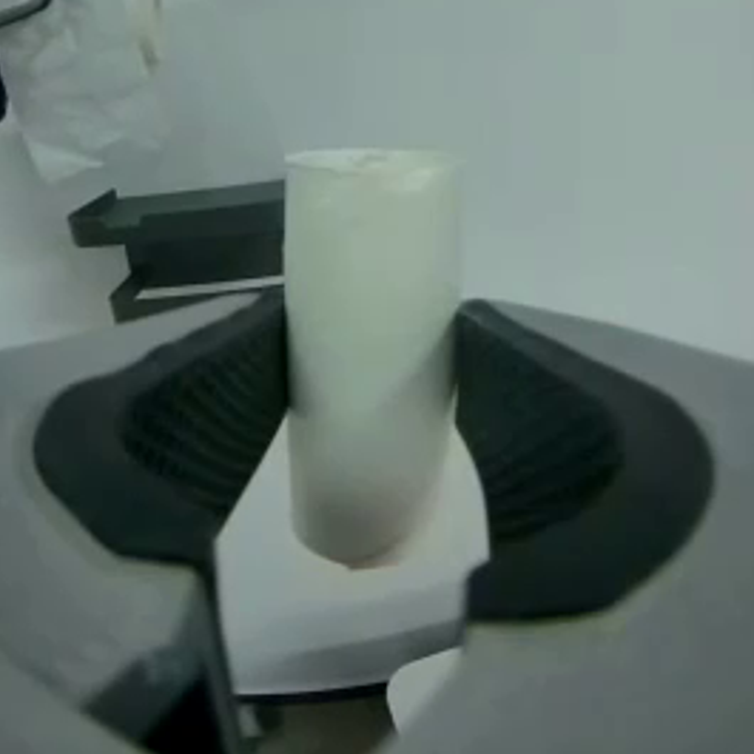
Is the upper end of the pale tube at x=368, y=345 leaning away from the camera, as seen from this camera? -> no
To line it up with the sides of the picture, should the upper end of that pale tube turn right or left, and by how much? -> turn it right by 2°
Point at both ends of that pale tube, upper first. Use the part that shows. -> x=362, y=151 and x=374, y=564
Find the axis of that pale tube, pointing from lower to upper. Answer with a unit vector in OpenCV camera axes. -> [-0.01, -0.74, -0.67]
